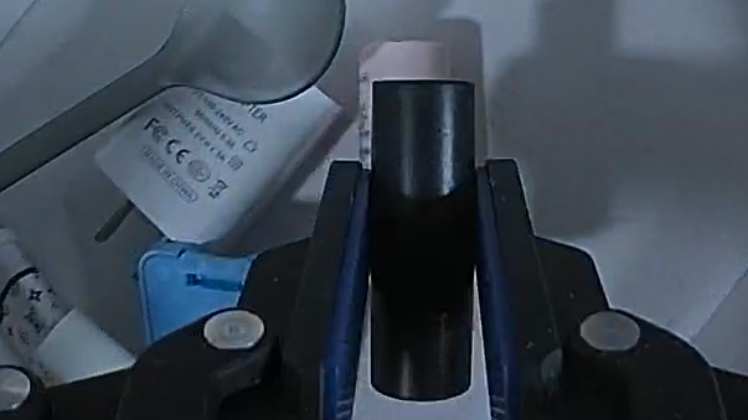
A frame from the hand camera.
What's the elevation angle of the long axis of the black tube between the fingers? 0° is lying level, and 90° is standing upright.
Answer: 7°
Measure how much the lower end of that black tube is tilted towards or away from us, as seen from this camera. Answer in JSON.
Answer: {"direction": "away", "degrees": 12}
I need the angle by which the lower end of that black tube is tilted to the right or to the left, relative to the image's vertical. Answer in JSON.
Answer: {"direction": "right", "degrees": 2}
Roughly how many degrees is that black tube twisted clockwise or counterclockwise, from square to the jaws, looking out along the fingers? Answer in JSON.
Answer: {"direction": "CCW", "degrees": 2}
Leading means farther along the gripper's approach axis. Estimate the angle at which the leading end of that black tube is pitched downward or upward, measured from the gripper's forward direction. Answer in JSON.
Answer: {"direction": "up", "degrees": 68}
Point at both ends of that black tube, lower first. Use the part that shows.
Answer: (428, 400) and (418, 81)
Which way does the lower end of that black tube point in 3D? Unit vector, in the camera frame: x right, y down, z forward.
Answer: (0.03, 0.99, 0.16)
